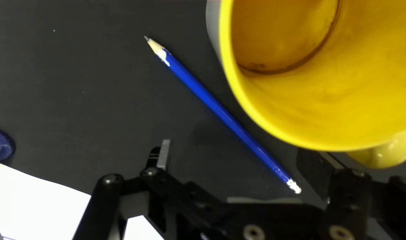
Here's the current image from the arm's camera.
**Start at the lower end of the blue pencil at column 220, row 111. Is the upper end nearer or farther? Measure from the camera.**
nearer

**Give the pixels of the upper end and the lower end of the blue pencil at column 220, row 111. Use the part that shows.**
column 145, row 36 and column 300, row 192

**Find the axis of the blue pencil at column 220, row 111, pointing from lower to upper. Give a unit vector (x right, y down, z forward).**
x=-0.68, y=-0.65, z=-0.35

